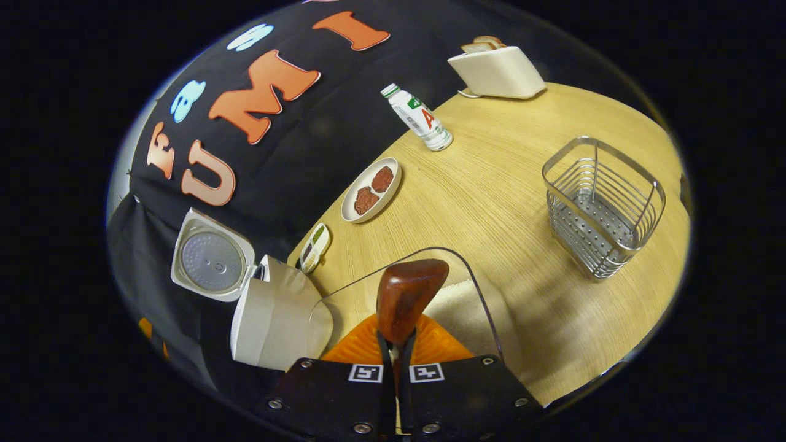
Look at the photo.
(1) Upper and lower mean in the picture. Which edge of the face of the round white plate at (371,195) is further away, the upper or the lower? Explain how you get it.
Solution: Normal (right, down, forward): (-0.67, -0.46, -0.59)
Result: upper
